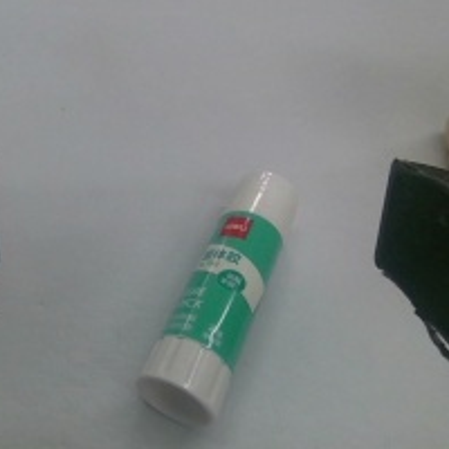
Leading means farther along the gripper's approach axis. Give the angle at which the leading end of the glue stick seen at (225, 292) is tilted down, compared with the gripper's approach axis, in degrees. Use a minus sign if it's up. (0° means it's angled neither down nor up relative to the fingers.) -26
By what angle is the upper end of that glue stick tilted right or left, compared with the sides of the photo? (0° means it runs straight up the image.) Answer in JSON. {"direction": "right", "degrees": 23}
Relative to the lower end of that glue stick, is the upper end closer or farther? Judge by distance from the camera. Farther.
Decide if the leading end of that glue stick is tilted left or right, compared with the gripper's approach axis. Right.
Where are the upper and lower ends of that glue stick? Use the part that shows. (275, 175) and (170, 417)
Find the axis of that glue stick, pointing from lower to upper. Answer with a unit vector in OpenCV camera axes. [0.34, -0.69, 0.65]
